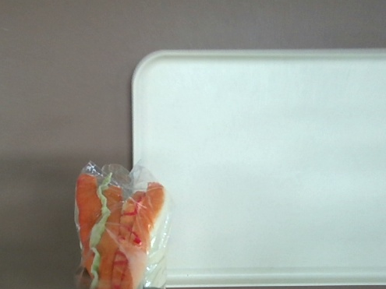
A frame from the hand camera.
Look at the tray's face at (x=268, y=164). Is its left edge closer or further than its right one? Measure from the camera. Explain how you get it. Normal (right, down, forward): x=0.18, y=0.10, z=-0.98
Result: Closer.
